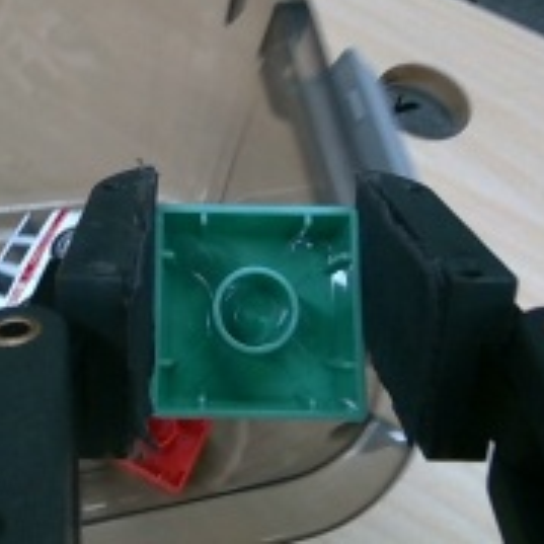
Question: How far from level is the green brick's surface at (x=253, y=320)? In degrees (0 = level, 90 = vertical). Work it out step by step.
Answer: Normal (right, down, forward): [0.03, -0.08, -1.00]
Up: [0.17, -0.40, -0.90]
Result: 21 deg

